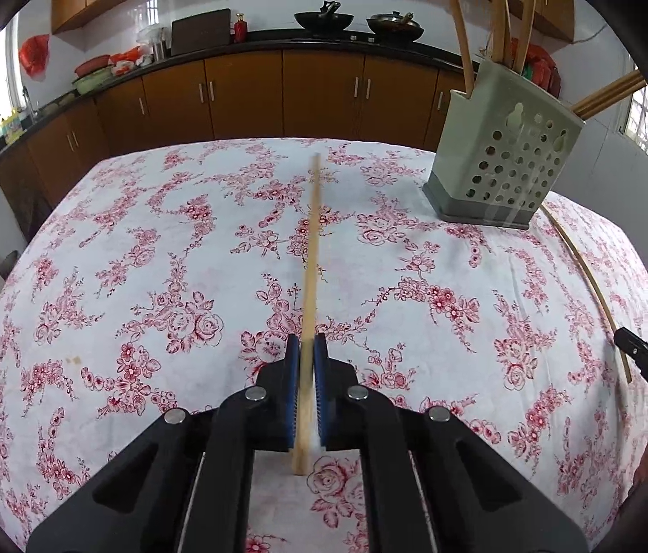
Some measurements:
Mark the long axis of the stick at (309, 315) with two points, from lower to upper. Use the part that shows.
(300, 475) and (317, 154)
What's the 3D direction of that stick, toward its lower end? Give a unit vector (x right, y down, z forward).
x=-0.01, y=0.77, z=-0.63
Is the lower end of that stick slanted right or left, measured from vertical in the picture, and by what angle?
3° left.
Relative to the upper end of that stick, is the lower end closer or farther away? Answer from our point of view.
Closer.
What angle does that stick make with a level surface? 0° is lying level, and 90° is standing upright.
1°.
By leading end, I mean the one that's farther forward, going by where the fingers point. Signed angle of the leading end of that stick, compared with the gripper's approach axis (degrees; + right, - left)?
4
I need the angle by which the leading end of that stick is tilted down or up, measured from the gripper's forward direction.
36° up.
